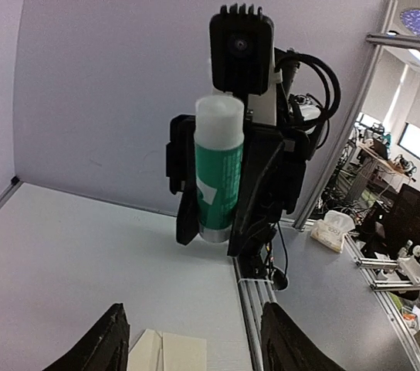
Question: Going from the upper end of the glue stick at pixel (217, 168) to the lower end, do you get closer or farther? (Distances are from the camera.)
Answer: farther

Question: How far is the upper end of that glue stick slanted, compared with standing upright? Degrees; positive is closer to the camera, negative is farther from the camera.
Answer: 12

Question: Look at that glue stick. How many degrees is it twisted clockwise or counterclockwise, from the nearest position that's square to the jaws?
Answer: 1 degree CW

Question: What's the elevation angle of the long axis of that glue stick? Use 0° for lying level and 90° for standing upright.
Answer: 73 degrees

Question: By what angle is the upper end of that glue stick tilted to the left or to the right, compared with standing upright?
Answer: 12 degrees left

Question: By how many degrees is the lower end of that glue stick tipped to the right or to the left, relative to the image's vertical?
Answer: 4 degrees left

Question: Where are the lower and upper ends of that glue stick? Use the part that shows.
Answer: (212, 241) and (222, 95)

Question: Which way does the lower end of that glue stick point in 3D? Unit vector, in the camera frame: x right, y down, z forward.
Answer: x=-0.04, y=0.78, z=0.62

